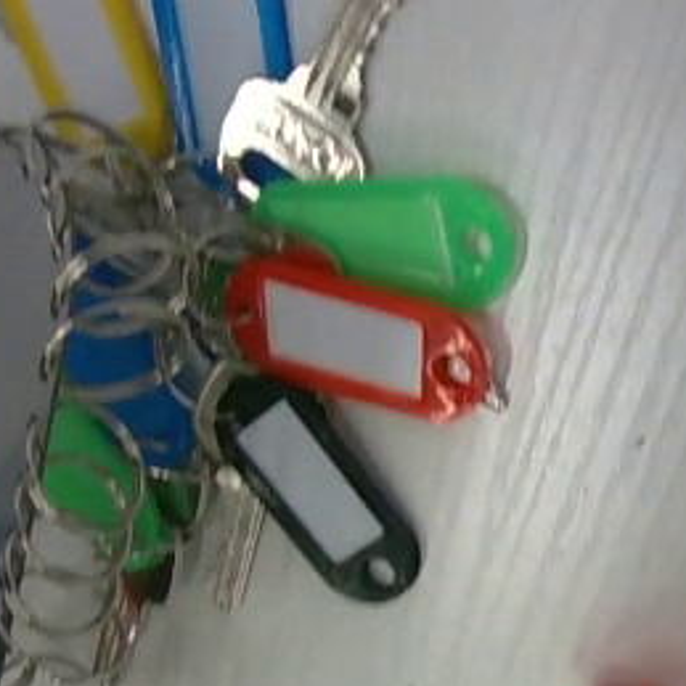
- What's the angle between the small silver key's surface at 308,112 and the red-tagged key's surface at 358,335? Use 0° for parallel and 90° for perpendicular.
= 17°.
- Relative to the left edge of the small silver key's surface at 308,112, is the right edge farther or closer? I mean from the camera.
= Closer.
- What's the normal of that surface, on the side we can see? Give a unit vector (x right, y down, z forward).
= (-0.37, 0.06, -0.93)
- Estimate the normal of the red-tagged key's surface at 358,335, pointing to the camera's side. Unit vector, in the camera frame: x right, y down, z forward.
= (-0.49, 0.31, -0.82)
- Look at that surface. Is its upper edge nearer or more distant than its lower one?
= Nearer.
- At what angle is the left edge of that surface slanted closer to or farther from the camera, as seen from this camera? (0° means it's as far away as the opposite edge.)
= 30° farther from the camera.
